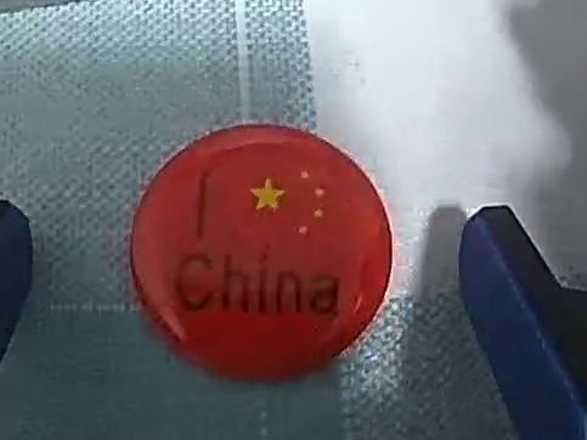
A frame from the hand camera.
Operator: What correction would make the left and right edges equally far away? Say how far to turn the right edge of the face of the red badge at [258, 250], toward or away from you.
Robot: 0°
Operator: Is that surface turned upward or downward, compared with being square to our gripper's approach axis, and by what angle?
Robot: 42° upward
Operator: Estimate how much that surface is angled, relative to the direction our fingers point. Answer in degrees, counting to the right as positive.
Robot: -3
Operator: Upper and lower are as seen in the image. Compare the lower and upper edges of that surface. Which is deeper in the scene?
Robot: the upper edge
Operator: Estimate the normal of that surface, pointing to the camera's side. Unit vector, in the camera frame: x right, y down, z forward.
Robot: x=0.05, y=-0.21, z=-0.98
